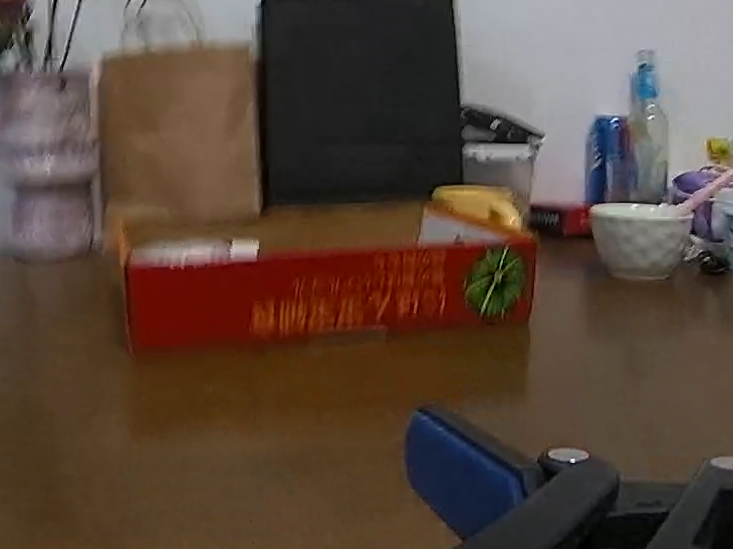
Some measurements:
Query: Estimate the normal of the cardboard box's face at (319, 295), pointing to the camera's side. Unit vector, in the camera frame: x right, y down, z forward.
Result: x=0.31, y=0.26, z=-0.92
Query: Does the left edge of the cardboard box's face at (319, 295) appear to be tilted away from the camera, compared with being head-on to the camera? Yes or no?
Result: No.
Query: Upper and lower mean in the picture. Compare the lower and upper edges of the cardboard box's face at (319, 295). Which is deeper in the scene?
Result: The lower edge.
